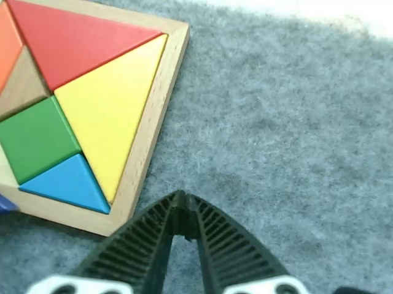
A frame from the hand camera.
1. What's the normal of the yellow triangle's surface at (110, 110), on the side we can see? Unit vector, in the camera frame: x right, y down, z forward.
[-0.01, -0.21, -0.98]
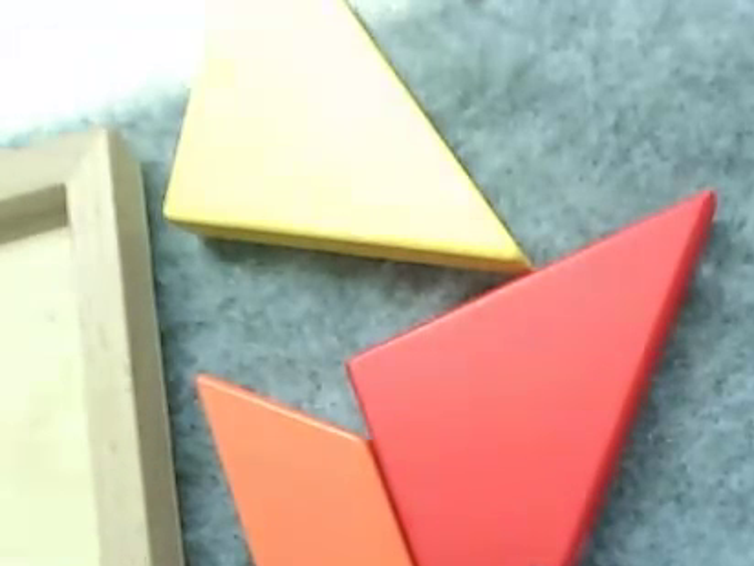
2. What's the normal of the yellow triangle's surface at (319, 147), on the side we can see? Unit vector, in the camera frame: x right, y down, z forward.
[-0.40, -0.34, -0.85]
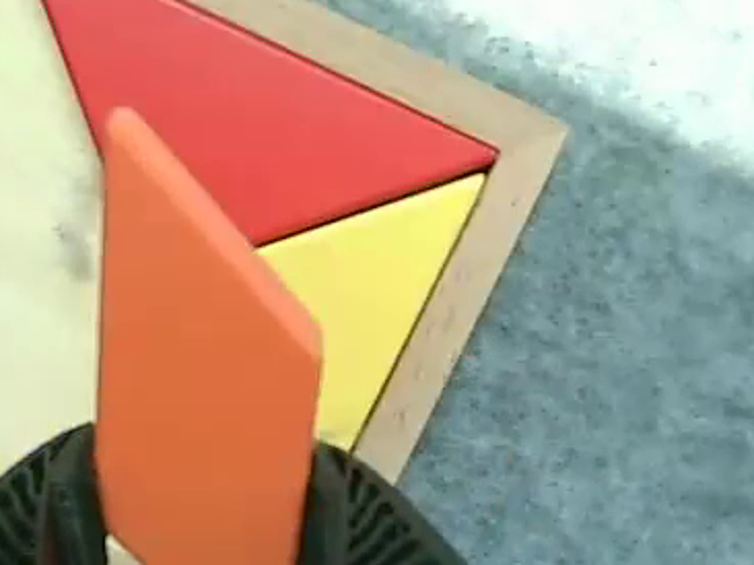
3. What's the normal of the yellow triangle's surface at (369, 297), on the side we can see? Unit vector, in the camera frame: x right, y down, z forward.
[0.12, 0.09, -0.99]
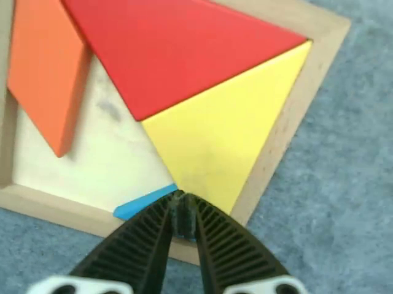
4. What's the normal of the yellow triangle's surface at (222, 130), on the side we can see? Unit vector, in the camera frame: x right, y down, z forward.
[-0.08, 0.43, -0.90]
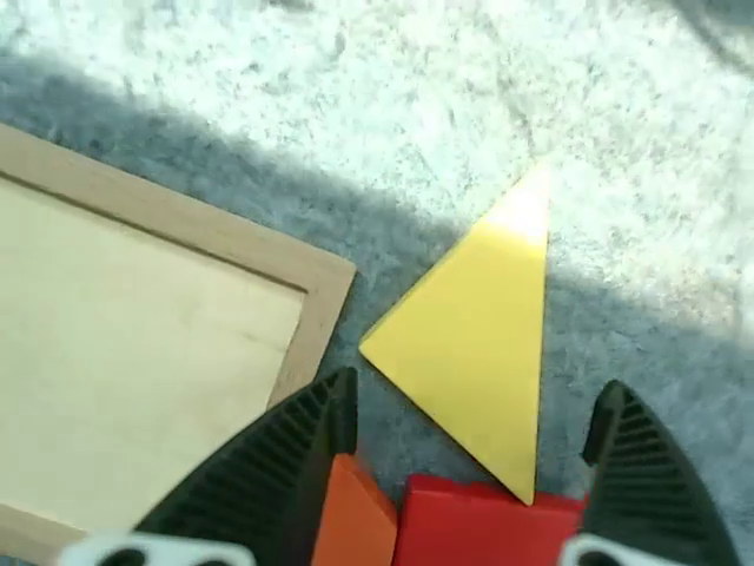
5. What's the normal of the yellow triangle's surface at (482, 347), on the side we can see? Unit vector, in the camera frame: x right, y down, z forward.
[-0.03, 0.21, -0.98]
